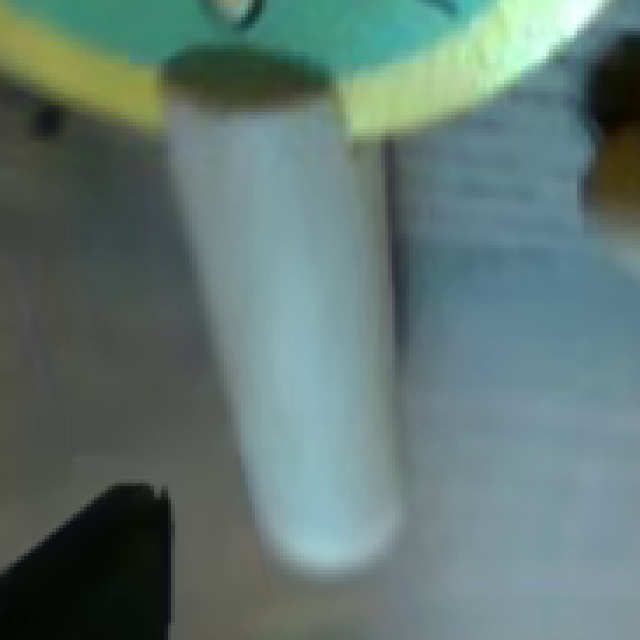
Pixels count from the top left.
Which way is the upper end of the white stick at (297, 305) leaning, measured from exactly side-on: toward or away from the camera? toward
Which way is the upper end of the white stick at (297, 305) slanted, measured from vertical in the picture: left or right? left
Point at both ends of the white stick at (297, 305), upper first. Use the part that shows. (253, 50) and (344, 574)
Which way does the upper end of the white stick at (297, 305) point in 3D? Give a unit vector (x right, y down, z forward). [-0.10, -0.63, -0.77]
